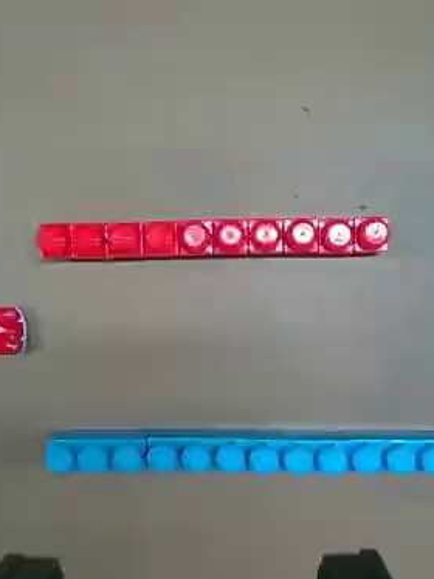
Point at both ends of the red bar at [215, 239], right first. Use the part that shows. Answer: [391, 235] and [37, 244]
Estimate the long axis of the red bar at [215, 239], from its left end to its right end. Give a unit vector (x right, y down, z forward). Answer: [1.00, -0.02, -0.04]
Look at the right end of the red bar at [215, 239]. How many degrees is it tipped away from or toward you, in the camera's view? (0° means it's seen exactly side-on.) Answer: Toward by 2 deg
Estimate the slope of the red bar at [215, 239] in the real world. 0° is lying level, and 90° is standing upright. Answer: 0 deg
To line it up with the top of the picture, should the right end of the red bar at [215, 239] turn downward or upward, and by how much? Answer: Turn it down by 1 deg
